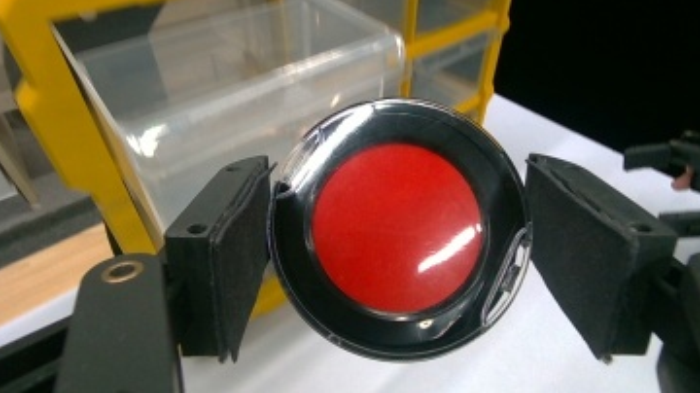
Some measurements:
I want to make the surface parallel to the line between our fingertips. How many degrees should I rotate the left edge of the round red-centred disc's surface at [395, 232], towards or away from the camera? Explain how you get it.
Normal (right, down, forward): x=0.00, y=-0.25, z=-0.97
Line between the fingertips: x=1.00, y=0.00, z=-0.01
Result: 0°
